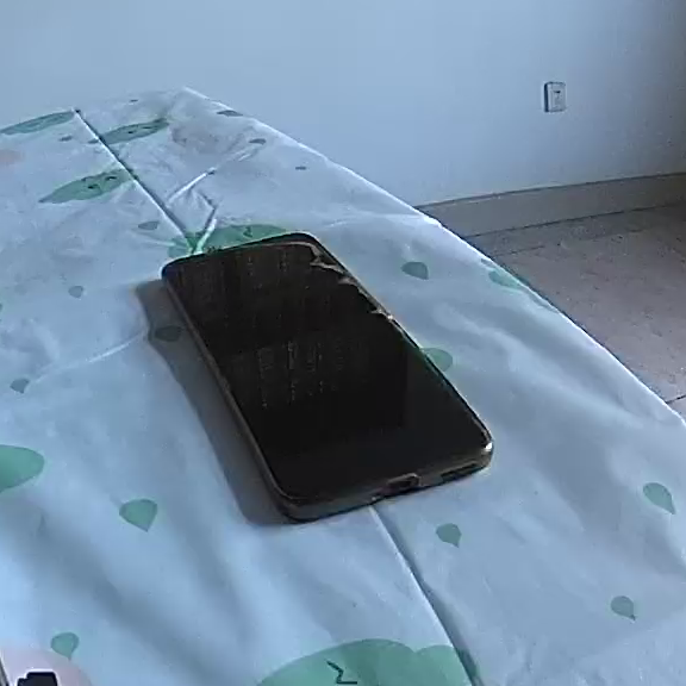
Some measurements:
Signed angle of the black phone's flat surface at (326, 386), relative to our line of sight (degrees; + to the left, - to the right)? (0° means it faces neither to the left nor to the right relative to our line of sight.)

1

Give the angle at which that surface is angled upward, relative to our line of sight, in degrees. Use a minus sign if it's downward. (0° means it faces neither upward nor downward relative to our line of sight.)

53

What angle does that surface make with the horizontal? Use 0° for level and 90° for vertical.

1°

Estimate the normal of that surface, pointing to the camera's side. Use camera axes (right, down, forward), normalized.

(0.00, -0.83, -0.56)

